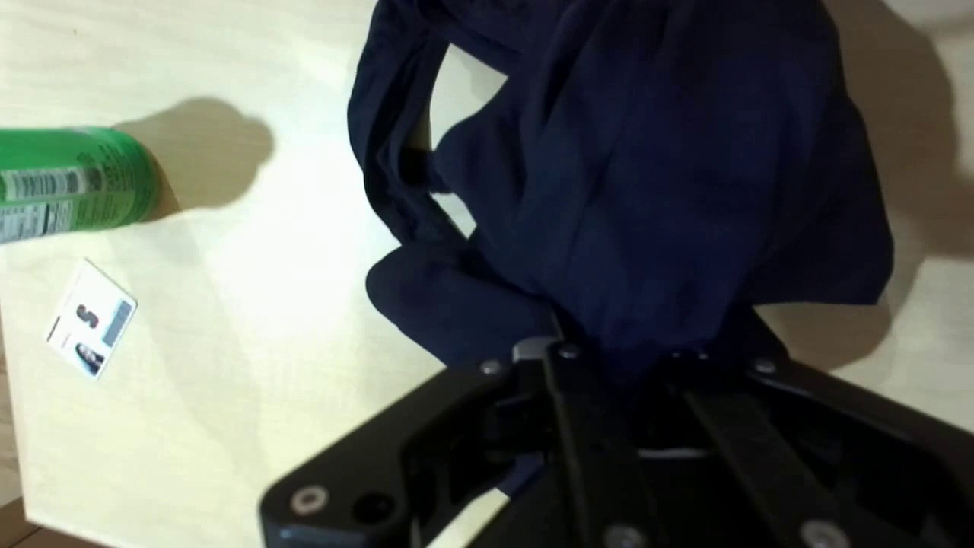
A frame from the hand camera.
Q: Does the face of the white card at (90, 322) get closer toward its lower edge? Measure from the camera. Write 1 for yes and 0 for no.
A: 0
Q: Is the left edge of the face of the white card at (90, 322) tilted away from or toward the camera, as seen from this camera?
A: away
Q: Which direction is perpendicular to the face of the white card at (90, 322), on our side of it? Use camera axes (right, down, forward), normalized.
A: [-0.24, 0.22, -0.95]
